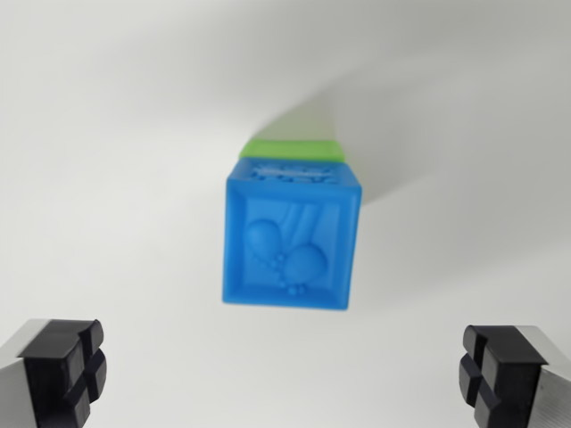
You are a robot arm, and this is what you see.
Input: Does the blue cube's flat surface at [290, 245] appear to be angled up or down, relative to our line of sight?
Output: down
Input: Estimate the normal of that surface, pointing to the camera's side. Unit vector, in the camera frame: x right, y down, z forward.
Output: (-0.02, 0.28, -0.96)
